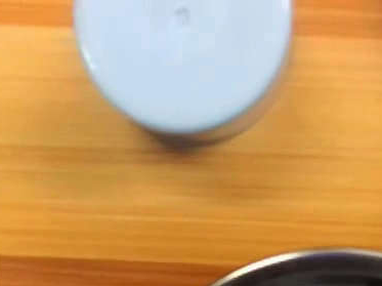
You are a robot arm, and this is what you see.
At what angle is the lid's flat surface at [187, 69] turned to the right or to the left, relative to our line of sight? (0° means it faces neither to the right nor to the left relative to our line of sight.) Left by 2°
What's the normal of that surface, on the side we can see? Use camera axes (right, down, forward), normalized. [-0.04, 0.05, -1.00]
